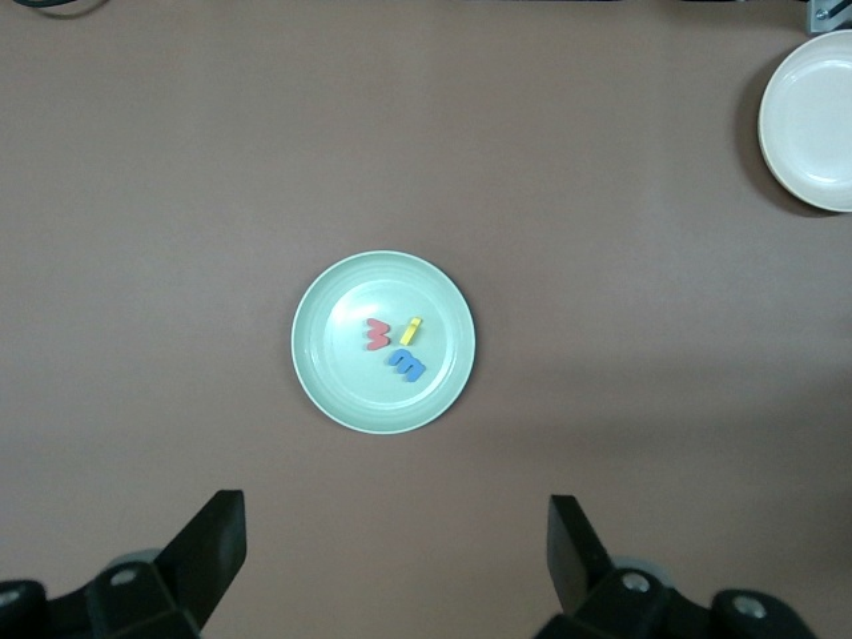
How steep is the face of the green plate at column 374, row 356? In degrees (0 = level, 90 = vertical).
1 degree
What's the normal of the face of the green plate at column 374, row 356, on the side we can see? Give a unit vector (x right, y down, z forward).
[0.00, -0.02, -1.00]
